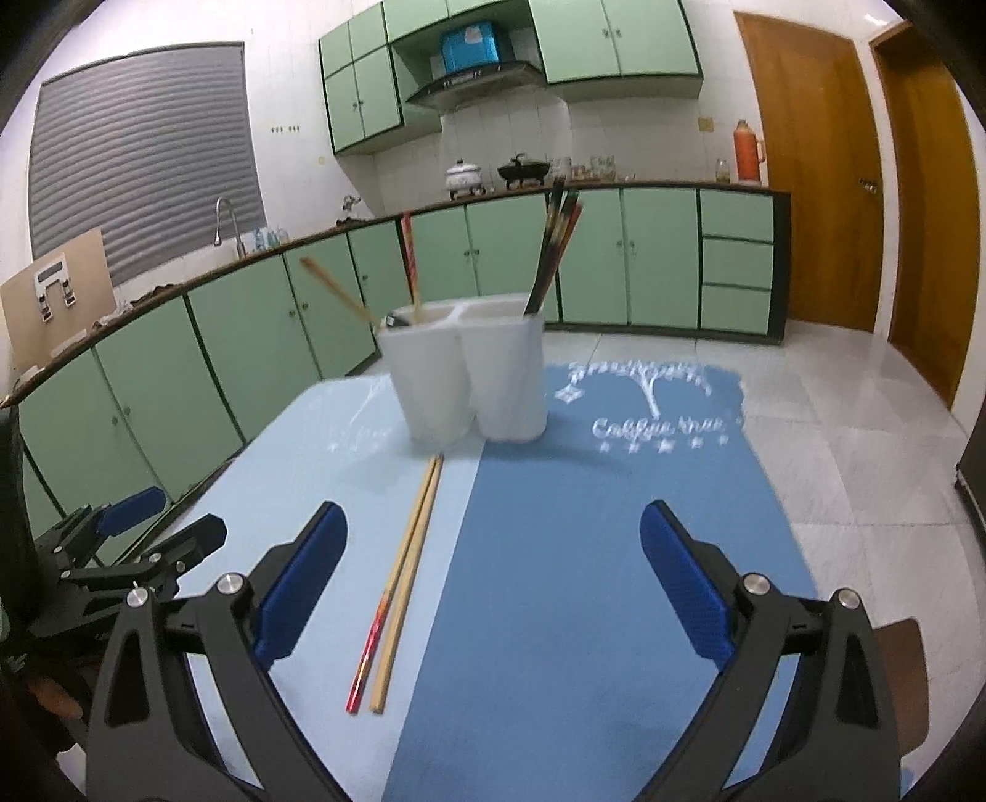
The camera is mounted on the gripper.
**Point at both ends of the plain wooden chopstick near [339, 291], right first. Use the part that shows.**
[378, 326] and [301, 257]

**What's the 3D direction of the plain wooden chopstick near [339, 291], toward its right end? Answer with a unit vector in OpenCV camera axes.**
[0.56, 0.54, 0.63]

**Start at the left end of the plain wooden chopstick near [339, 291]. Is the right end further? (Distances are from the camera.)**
Yes.

